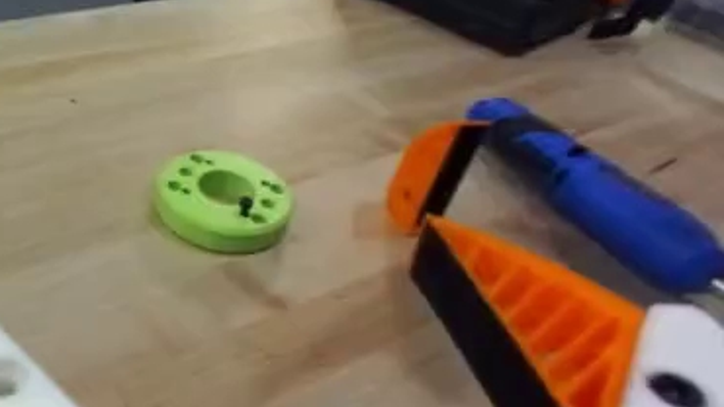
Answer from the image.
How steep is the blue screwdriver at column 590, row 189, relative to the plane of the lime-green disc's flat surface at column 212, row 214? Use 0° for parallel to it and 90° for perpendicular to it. 1°
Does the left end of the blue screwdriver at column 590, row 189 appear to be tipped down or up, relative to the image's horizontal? Up
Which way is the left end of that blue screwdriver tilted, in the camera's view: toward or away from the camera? Away
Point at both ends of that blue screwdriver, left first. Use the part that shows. column 476, row 102 and column 723, row 292
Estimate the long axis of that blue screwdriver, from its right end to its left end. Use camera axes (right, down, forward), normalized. [-0.49, -0.60, 0.63]
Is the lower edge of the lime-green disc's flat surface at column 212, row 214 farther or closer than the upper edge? Closer
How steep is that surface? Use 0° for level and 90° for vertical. 1°
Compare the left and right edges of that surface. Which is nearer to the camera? Left
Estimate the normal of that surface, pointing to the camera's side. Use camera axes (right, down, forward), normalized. [0.30, -0.78, -0.55]
